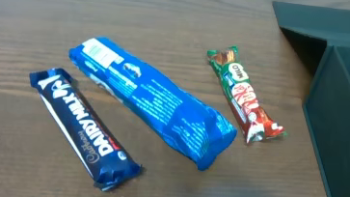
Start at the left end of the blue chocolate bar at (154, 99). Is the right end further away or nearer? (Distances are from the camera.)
nearer
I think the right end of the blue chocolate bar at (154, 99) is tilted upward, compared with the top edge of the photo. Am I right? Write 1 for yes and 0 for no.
0
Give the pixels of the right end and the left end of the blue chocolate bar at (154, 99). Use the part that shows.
(224, 152) and (78, 40)
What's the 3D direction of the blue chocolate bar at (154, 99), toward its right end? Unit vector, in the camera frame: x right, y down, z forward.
[0.72, 0.54, -0.43]
